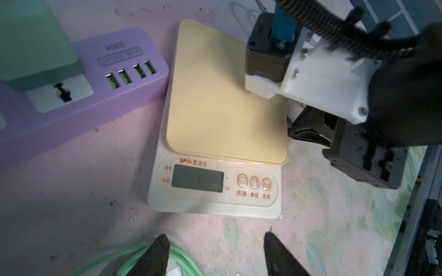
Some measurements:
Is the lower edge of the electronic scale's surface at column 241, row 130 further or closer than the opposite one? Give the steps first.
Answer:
Normal (right, down, forward): x=0.34, y=-0.23, z=-0.91
Result: Closer
